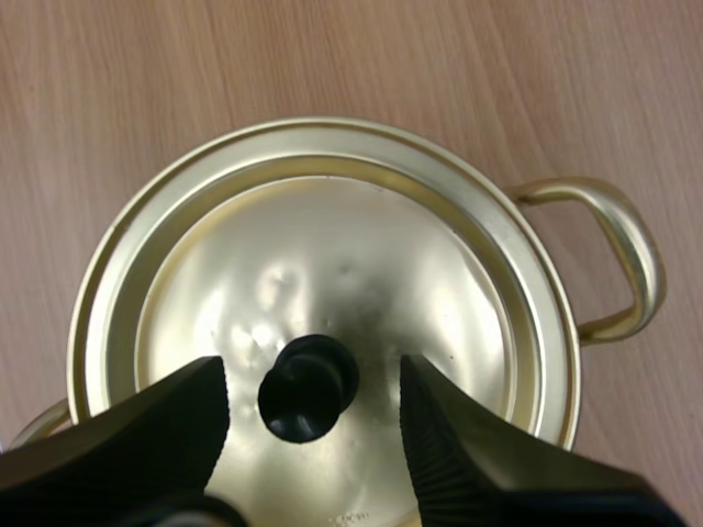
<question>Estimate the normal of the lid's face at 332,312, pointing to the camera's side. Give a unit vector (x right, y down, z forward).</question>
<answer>[-0.13, -0.02, -0.99]</answer>
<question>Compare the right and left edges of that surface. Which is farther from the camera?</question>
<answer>Left.</answer>
